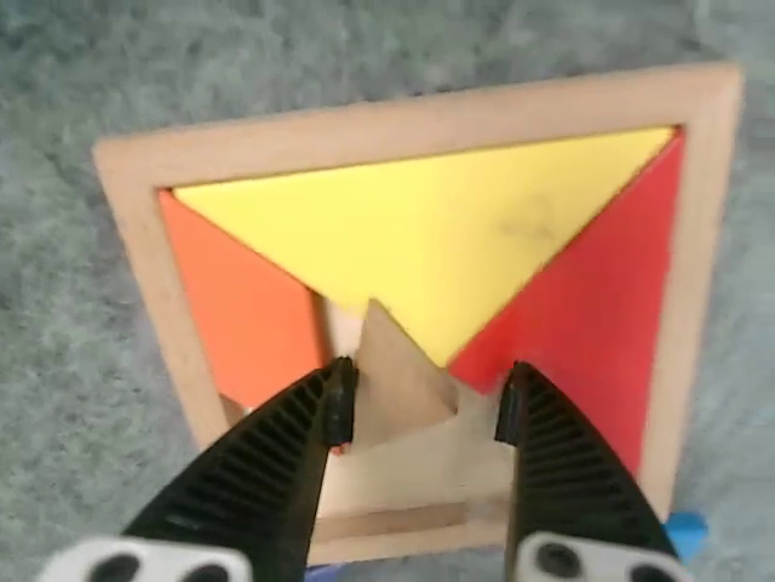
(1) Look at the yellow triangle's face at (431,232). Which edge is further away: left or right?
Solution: Right.
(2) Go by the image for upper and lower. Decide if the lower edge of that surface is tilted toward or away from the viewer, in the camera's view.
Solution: Away.
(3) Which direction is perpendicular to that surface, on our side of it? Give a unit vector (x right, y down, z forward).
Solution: (0.07, 0.44, -0.89)
